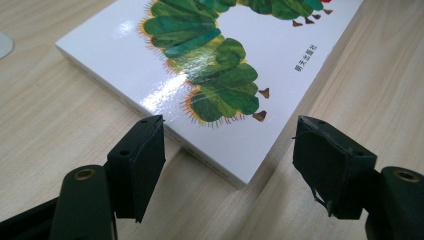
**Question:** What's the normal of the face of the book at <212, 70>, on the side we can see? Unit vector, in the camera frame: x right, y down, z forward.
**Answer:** [0.07, -0.42, -0.91]

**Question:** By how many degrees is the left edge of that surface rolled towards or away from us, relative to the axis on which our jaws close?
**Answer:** towards us by 4°

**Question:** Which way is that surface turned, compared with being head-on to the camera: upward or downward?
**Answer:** upward

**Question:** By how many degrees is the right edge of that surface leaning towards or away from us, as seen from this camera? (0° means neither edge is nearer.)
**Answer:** away from us by 5°

